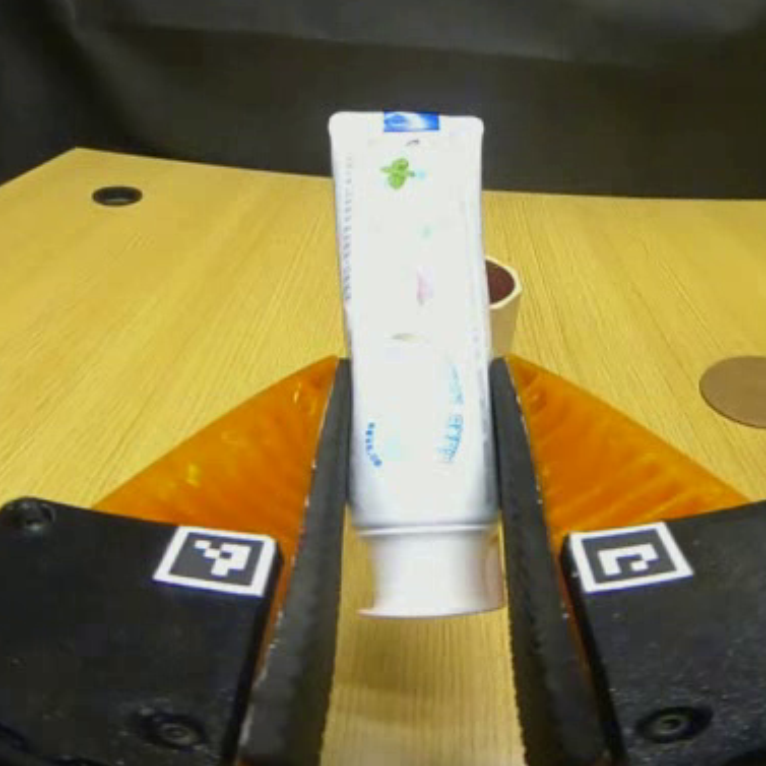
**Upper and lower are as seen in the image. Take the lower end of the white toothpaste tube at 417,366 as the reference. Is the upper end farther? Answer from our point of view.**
yes

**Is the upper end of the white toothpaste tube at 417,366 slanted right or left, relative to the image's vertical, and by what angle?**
3° left

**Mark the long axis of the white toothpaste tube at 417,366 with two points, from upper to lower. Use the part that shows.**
405,110 and 433,616

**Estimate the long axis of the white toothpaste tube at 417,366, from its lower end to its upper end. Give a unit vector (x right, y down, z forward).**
[-0.03, -0.99, 0.11]

